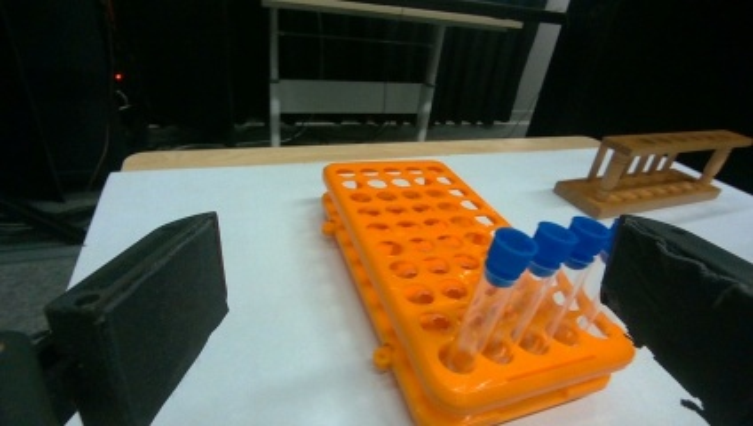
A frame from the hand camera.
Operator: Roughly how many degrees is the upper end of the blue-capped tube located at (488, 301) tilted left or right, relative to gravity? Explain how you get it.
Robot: Ends: upper (520, 231); lower (456, 372)
Axis, lower to upper (right, down, forward): [0.10, -0.76, -0.64]
Up: [0.12, -0.85, -0.52]
Result: Right by 3 degrees.
